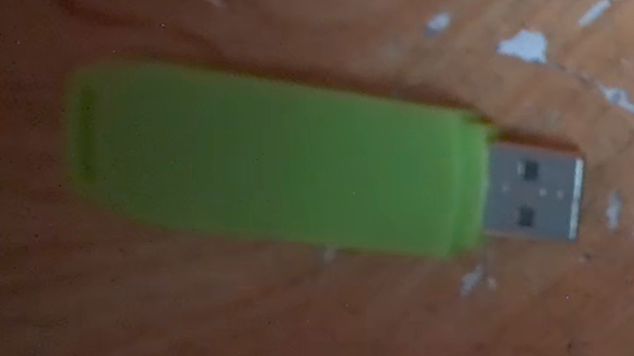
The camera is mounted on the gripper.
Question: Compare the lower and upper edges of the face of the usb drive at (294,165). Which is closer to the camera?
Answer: Upper.

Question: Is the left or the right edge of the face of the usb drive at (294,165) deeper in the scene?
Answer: Left.

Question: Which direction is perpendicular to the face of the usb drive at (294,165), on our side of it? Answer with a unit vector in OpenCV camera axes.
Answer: [-0.50, 0.14, -0.85]

